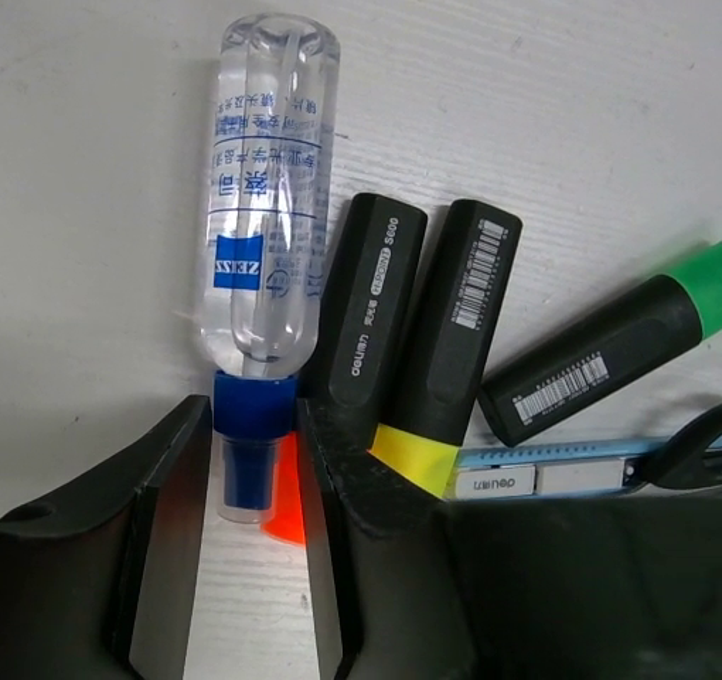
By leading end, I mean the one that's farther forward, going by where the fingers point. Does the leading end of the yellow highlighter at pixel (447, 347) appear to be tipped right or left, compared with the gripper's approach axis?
right
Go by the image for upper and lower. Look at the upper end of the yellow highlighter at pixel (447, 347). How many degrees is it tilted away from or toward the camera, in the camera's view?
6° away from the camera
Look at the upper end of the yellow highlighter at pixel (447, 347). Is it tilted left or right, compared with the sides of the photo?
right
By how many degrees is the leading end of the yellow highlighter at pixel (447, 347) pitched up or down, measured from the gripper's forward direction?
38° up
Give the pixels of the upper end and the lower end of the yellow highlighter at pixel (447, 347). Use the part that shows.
(486, 202) and (408, 486)
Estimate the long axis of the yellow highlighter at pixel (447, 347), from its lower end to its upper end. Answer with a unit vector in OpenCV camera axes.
(0.26, -0.96, 0.07)
